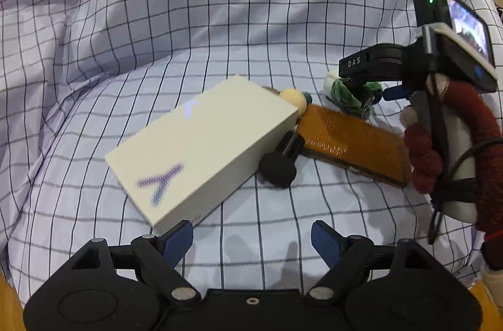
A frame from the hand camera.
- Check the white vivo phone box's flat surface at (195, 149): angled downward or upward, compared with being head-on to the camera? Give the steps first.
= Normal (right, down, forward): [0.07, -0.59, -0.81]
Result: up
